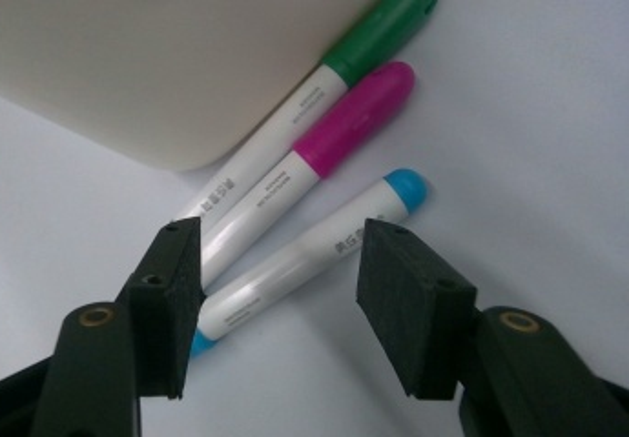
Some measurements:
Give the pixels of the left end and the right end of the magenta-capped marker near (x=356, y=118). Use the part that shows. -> (x=307, y=163) and (x=410, y=68)
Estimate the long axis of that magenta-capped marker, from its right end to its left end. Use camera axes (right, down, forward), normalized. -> [-0.74, 0.67, 0.03]
